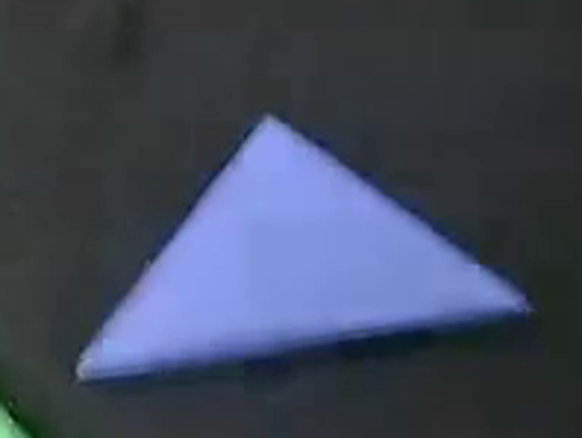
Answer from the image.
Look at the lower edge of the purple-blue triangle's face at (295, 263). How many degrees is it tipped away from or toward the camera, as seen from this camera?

toward the camera by 12°

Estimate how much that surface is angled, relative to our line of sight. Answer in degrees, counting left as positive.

-8

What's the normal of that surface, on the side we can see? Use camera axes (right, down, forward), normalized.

x=0.13, y=-0.24, z=-0.96

